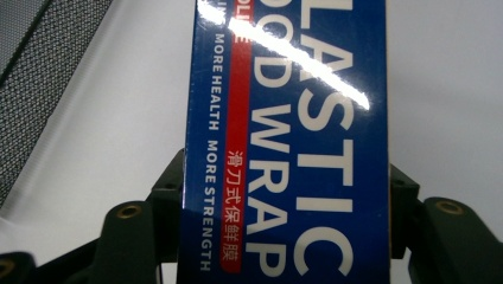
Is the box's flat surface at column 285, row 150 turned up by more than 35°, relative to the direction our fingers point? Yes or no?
No

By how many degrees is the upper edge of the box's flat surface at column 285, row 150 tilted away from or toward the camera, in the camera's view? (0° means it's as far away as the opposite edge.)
Away by 4°

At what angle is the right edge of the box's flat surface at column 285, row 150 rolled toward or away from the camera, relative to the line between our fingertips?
Toward by 2°

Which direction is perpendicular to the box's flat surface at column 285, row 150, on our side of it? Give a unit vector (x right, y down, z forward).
(-0.03, -0.10, -0.99)

